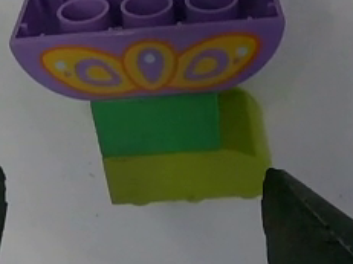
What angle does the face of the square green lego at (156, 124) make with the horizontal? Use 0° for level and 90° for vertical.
4 deg

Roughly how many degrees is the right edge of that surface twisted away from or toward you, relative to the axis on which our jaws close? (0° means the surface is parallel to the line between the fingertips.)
1 deg toward me

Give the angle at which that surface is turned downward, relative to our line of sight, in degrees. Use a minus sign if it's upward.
37

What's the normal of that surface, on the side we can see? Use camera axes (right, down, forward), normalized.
[0.00, 0.61, -0.79]

